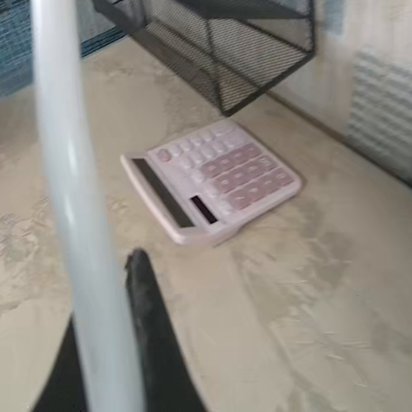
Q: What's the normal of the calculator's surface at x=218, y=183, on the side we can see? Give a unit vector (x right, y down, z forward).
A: (0.00, -0.67, -0.74)
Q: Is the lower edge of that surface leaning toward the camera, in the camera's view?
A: yep
